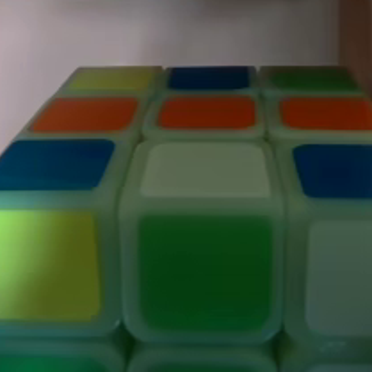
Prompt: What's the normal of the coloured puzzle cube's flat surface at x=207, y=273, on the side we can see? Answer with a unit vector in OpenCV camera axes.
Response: (-0.07, 0.42, -0.90)

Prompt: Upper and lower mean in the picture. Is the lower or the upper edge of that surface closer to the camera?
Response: Upper.

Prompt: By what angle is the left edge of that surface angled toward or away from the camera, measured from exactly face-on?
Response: 2 degrees away.

